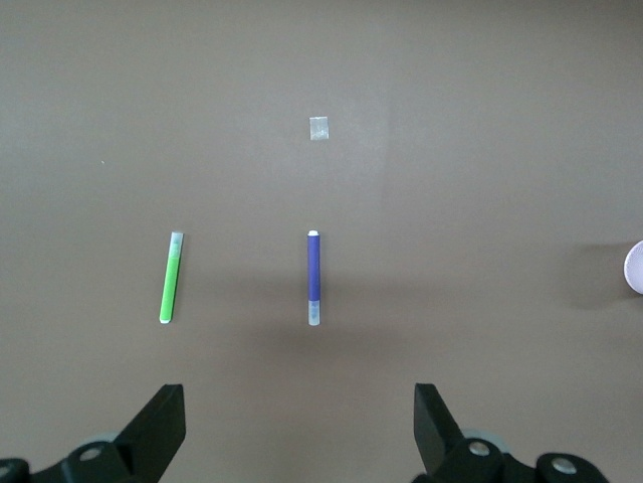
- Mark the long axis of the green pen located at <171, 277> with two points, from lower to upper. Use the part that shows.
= <164, 323> and <177, 232>
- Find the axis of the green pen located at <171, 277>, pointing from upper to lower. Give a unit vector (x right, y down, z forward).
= x=-0.18, y=0.98, z=0.08
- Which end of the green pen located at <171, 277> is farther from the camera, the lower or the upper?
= The lower end
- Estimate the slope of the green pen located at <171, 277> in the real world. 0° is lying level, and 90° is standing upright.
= 1 degree
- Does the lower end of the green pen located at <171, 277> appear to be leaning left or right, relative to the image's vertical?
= Left
